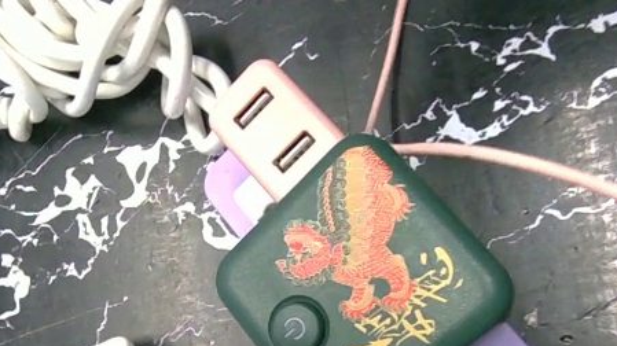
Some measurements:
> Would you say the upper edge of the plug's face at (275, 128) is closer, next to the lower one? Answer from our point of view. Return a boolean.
False
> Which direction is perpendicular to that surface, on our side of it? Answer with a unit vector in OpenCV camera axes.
[-0.27, -0.26, -0.93]
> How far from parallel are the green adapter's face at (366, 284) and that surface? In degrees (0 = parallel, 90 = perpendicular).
4°
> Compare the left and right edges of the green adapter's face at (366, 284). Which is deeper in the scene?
The left edge
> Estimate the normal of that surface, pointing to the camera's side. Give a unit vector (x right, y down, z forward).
[-0.32, -0.22, -0.92]
